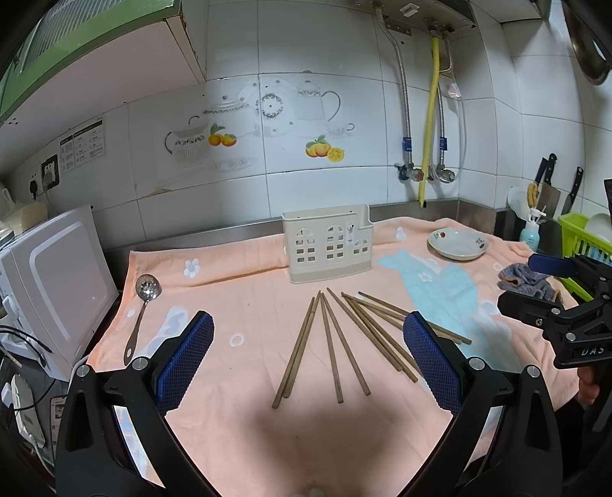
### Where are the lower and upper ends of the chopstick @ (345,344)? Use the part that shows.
(368,395) and (322,293)

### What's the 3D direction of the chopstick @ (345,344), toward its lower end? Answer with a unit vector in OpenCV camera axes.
x=0.18, y=0.37, z=-0.91

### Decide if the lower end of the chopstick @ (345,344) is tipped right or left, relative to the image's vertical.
Right.

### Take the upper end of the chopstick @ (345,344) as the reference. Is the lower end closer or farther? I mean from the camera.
Closer.

